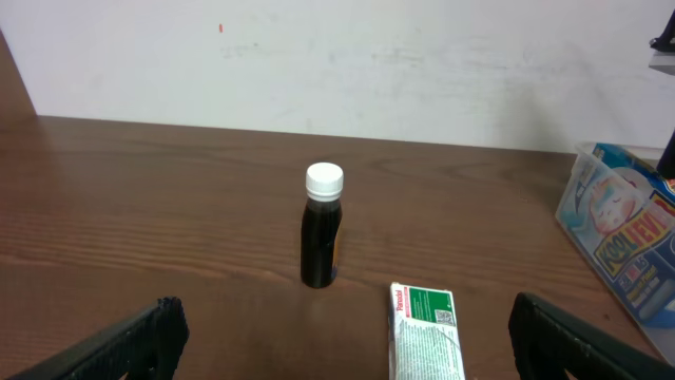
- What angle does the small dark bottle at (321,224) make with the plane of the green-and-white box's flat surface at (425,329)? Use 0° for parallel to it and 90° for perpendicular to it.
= 85°
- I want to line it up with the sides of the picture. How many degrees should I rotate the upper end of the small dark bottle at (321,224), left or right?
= turn it left by 6°
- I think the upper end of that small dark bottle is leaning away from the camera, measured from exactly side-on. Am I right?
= no
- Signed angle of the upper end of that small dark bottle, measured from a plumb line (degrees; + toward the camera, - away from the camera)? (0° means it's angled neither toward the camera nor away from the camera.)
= -6
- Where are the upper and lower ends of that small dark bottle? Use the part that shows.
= (328,163) and (314,287)
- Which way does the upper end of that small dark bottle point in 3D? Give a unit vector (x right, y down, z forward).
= (0.11, -0.90, -0.43)
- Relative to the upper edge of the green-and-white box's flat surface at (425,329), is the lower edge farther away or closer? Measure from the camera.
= closer
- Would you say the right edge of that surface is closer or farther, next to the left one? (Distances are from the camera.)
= farther
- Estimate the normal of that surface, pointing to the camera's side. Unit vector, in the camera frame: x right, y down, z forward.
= (0.10, -0.86, -0.50)
